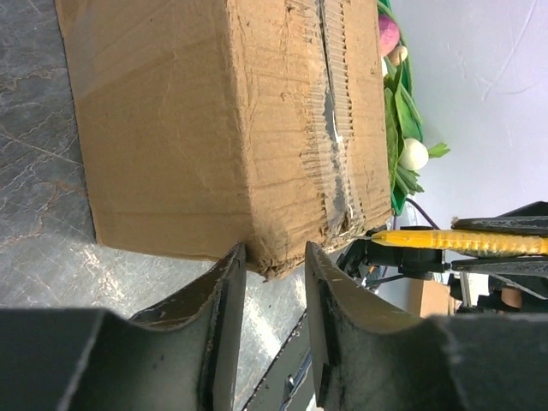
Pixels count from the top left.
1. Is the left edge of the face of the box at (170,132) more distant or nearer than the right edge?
more distant
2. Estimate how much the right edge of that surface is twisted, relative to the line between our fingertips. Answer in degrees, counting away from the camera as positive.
-39
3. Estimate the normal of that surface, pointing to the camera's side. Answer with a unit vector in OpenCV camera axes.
[-0.65, 0.18, -0.74]
